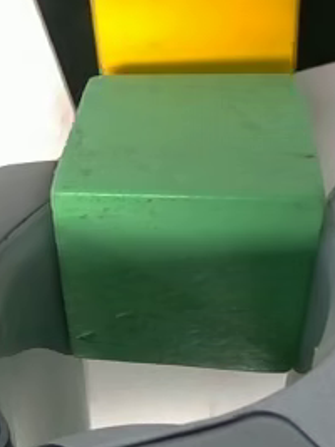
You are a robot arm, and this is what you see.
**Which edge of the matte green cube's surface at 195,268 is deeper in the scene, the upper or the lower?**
the lower edge

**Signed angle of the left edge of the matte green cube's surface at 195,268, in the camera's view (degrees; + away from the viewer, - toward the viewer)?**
2

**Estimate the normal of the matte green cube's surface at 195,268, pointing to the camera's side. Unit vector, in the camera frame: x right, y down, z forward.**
x=-0.06, y=0.53, z=-0.85

